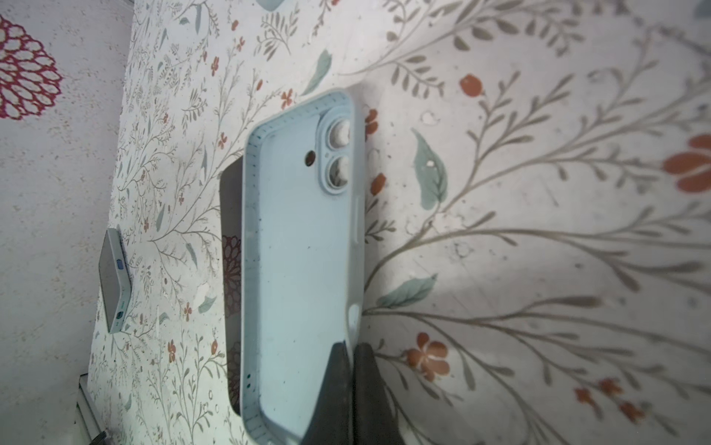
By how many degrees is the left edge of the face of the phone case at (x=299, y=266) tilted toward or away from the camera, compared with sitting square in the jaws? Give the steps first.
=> Normal (right, down, forward): [-0.56, -0.07, -0.82]
Line between the fingertips: [1.00, 0.00, 0.02]
Result: Away by 35°
